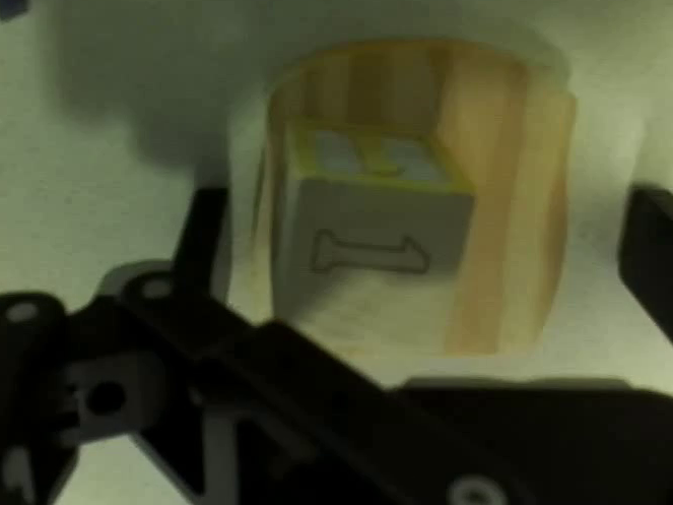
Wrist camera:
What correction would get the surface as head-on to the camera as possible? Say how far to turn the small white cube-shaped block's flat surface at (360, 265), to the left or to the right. Turn it to the left by 6 degrees.
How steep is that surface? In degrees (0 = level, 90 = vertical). 3 degrees.
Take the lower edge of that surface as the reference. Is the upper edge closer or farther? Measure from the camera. Closer.
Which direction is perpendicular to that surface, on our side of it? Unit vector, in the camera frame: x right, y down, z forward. x=0.07, y=0.45, z=-0.89
